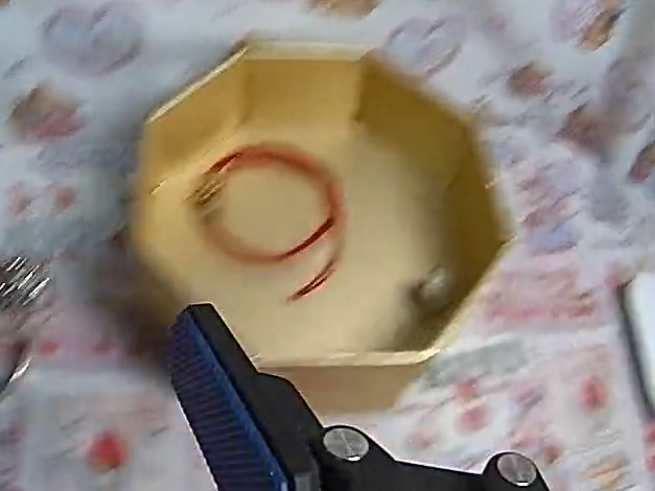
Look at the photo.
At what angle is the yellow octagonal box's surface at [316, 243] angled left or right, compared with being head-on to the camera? 13° right.
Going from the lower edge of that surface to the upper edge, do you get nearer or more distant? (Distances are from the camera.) More distant.
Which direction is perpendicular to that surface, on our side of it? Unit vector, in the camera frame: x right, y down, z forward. x=0.20, y=-0.53, z=-0.82
